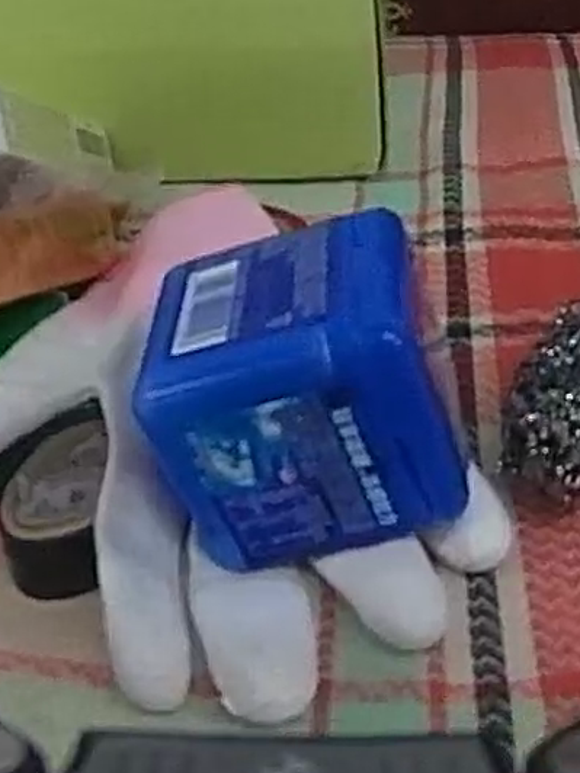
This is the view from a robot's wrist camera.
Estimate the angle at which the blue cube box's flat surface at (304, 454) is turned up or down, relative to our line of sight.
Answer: down by 40 degrees
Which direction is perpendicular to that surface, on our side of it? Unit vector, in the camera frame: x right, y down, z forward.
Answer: (-0.04, 0.59, -0.81)
